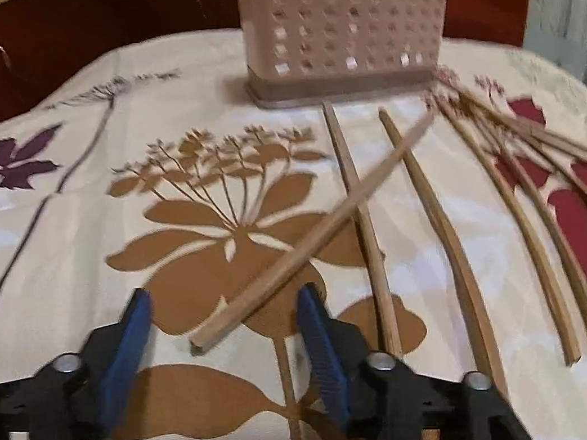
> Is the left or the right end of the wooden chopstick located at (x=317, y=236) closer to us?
Left.
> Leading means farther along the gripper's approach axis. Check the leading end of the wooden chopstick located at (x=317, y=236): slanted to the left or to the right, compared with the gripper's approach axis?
Right.
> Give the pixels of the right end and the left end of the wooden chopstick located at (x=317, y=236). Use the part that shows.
(x=434, y=113) and (x=190, y=350)
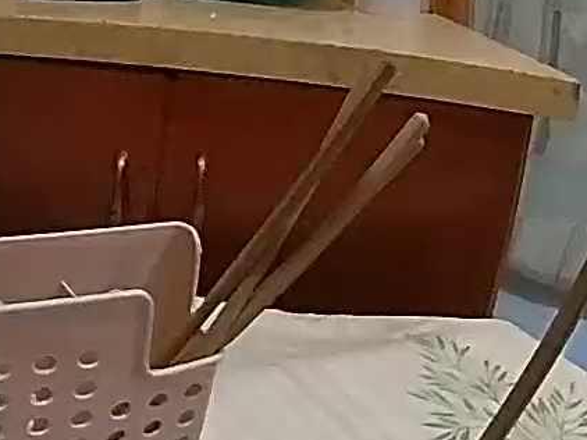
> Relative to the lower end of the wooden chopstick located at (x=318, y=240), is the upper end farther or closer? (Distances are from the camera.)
Closer.
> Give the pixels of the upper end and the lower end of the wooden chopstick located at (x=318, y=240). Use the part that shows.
(x=431, y=120) and (x=198, y=354)
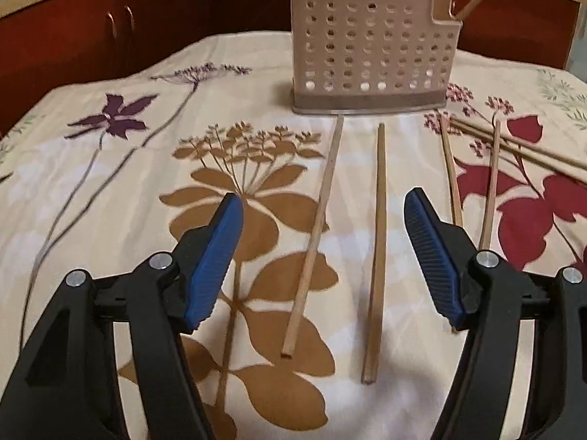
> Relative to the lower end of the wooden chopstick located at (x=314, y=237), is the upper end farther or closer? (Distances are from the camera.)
Farther.
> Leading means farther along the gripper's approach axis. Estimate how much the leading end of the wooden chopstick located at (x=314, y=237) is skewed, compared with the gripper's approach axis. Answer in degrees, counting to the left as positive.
-10
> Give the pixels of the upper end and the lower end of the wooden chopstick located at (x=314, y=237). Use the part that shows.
(x=341, y=115) and (x=286, y=357)
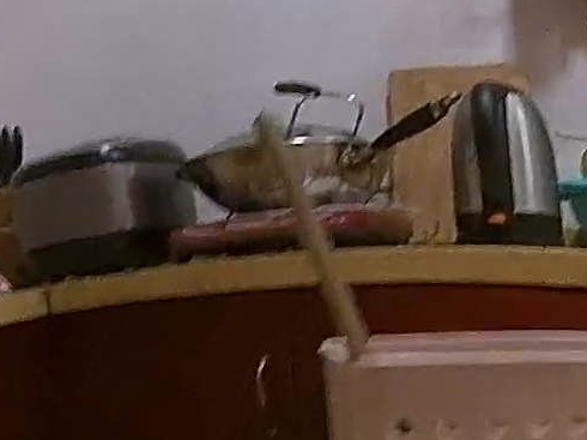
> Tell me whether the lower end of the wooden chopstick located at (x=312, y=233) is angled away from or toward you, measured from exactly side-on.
Away.
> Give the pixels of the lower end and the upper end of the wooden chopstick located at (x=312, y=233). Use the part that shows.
(x=359, y=354) and (x=260, y=114)
